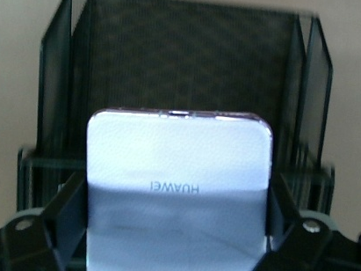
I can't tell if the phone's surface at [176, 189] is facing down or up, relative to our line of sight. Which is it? Down
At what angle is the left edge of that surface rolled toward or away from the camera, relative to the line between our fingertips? 1° away
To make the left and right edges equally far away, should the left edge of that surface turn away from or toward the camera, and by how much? Turn it 5° toward the camera
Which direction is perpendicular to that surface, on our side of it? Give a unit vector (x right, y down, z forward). (-0.07, 0.26, -0.96)
